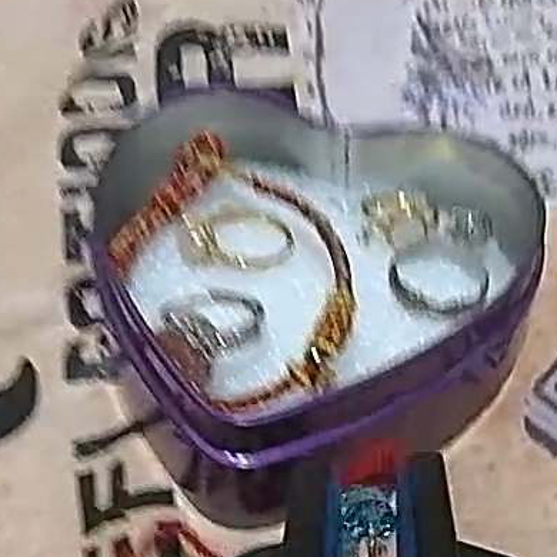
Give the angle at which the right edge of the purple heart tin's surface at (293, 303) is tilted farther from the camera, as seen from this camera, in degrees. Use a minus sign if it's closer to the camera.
2
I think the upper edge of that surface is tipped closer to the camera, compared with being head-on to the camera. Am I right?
No.
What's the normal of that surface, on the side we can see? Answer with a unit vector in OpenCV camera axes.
x=0.01, y=-0.75, z=-0.66
